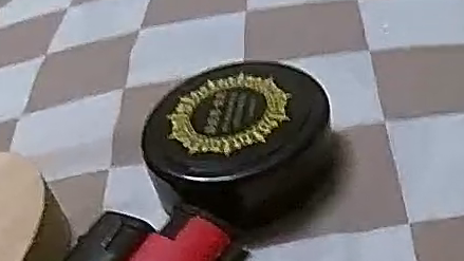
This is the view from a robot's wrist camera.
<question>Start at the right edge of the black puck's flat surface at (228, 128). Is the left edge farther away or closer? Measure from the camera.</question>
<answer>Farther away.</answer>
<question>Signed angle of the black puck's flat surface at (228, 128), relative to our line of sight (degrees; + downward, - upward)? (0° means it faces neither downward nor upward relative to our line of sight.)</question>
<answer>-49</answer>
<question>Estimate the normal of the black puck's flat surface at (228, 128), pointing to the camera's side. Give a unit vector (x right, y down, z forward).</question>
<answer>[-0.19, -0.74, -0.65]</answer>
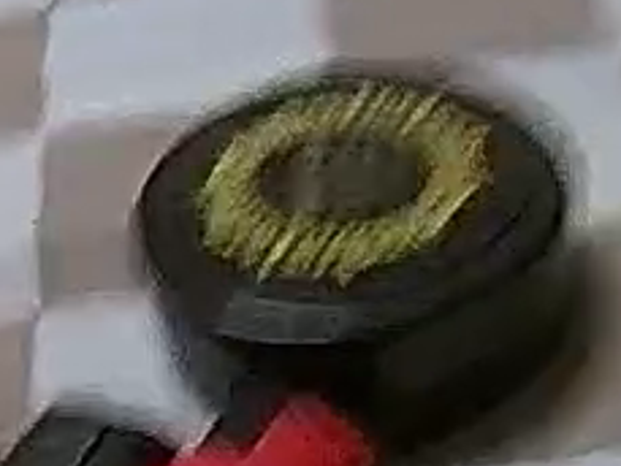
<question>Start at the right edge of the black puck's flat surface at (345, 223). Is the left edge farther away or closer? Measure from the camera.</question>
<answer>Farther away.</answer>
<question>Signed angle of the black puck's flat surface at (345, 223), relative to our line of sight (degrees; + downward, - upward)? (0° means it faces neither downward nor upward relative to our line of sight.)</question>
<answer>-50</answer>
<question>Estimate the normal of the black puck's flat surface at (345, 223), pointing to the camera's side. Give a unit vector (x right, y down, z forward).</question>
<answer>[-0.14, -0.76, -0.64]</answer>
